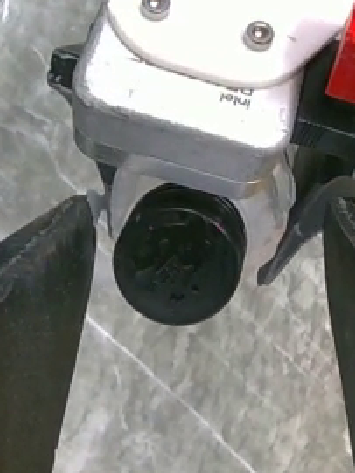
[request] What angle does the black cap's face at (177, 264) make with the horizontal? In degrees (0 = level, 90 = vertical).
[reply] 22 degrees.
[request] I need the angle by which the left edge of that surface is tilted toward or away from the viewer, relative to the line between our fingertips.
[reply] 3 degrees away from the viewer.
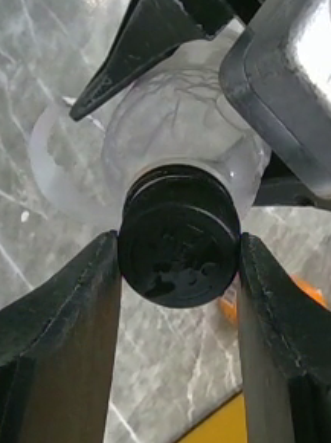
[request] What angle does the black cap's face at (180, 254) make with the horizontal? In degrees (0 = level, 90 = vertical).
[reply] 25 degrees.
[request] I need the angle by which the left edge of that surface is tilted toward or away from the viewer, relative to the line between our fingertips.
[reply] 3 degrees toward the viewer.
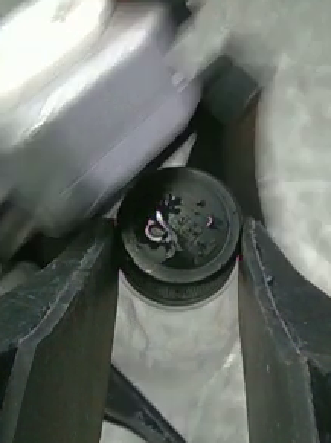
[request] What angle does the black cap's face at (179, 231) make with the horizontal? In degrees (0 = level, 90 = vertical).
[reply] 5 degrees.
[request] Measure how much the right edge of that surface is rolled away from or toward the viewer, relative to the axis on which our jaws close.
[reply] 1 degree away from the viewer.
